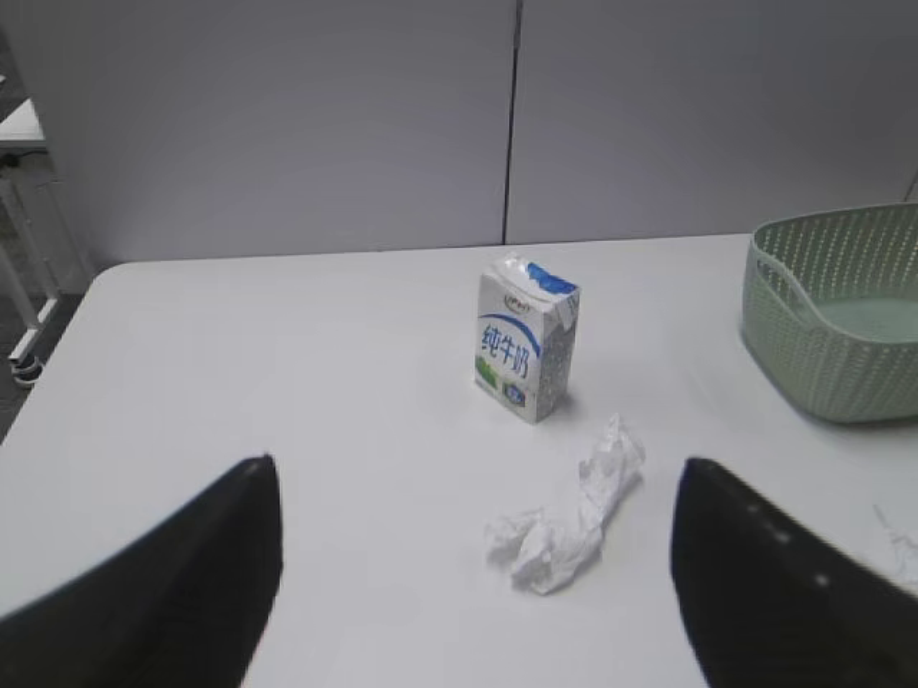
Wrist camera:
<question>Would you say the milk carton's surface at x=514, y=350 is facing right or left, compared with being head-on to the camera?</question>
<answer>Left.</answer>
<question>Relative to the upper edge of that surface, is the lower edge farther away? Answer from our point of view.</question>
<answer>Yes.</answer>
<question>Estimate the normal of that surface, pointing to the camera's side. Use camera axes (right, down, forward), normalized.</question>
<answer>x=-0.74, y=0.37, z=-0.57</answer>
